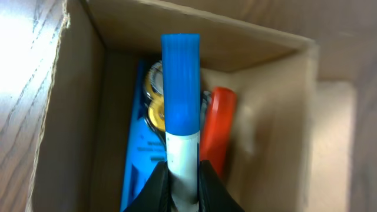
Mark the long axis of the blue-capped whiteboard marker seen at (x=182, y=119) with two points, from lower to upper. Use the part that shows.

(x=181, y=211) and (x=183, y=33)

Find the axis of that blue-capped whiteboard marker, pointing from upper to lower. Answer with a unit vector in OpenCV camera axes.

[-0.02, 0.98, 0.22]

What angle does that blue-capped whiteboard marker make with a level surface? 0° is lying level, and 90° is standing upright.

12°.

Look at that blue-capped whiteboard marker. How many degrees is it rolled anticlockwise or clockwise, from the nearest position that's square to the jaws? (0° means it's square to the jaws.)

1° clockwise.

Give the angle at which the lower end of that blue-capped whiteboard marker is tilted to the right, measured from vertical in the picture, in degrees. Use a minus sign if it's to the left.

-1

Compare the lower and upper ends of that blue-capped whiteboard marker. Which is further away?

The lower end.

